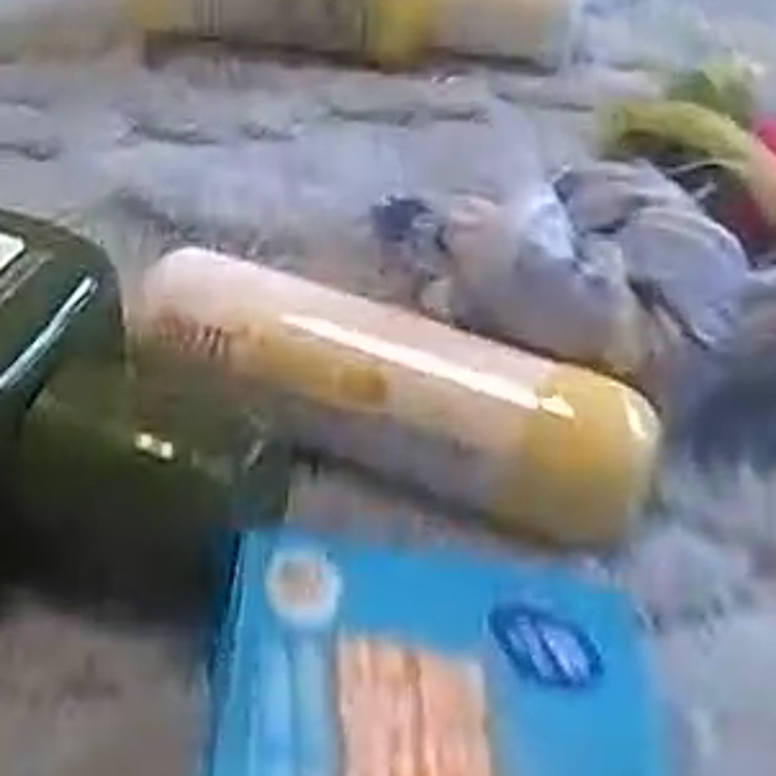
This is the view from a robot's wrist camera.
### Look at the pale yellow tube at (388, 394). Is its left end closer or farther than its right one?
Farther

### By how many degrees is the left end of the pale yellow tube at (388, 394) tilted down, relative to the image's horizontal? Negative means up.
-22

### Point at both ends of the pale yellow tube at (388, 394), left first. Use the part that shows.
(125, 295) and (647, 503)

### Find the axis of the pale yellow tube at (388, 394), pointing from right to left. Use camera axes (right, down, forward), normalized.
[-0.90, -0.36, 0.23]

